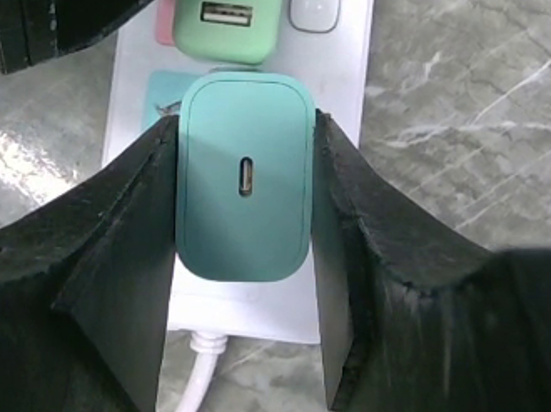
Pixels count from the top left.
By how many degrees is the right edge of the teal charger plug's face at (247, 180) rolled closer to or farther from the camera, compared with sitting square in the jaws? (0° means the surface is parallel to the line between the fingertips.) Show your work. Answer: Normal (right, down, forward): x=0.08, y=0.19, z=-0.98
Line between the fingertips: x=1.00, y=0.00, z=0.00
Result: 5° farther from the camera
